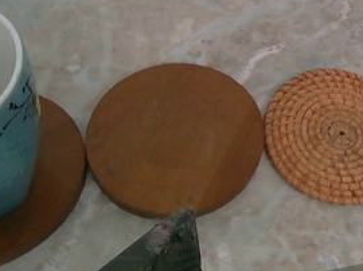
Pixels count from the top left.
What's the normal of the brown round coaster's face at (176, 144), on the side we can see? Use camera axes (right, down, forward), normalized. (0.00, -0.49, -0.87)
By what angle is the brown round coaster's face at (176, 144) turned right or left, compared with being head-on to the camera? 0 deg.
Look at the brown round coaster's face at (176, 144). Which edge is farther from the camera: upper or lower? The upper edge.
